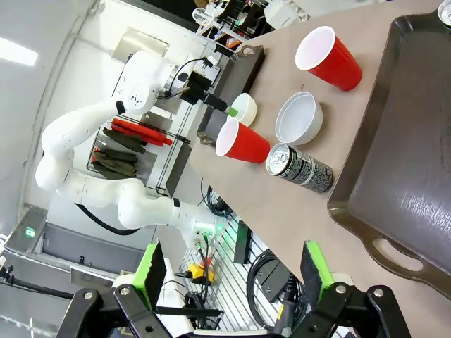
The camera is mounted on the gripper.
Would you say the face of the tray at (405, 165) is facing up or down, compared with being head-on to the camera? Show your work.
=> Normal (right, down, forward): x=-0.84, y=-0.30, z=-0.44
Result: Up.
